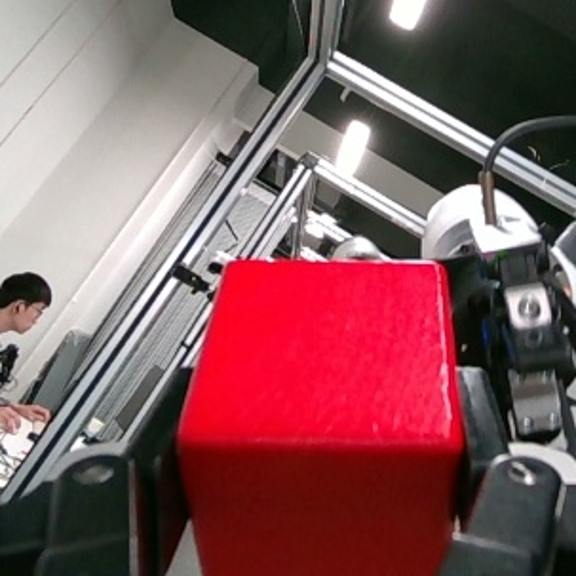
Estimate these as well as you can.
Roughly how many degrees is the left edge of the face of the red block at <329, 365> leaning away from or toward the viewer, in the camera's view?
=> 0 deg
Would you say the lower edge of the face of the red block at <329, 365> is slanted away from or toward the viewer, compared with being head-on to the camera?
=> toward the viewer
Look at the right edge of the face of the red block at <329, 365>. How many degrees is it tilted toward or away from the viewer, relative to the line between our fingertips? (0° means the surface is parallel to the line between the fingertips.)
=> away from the viewer by 3 deg
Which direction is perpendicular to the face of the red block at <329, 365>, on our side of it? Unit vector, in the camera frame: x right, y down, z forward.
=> x=-0.03, y=-0.75, z=-0.67
